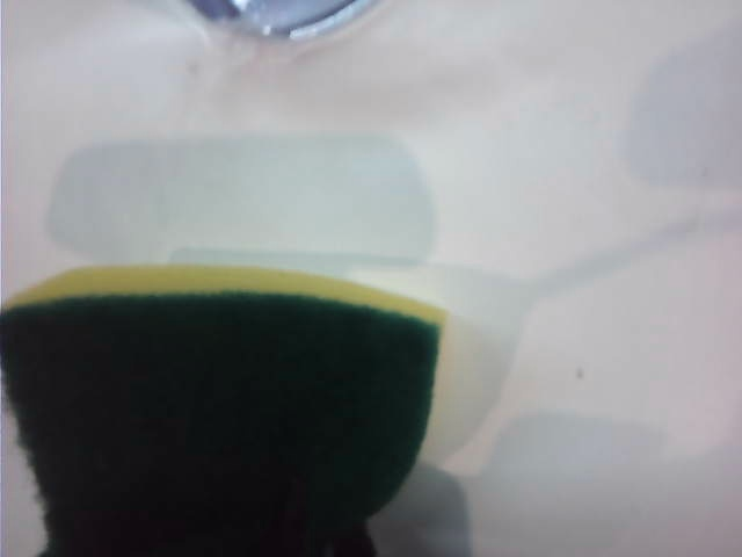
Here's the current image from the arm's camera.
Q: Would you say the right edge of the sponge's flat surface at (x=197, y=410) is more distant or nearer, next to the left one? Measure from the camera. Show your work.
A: Normal (right, down, forward): (-0.30, -0.04, -0.95)
Result: nearer
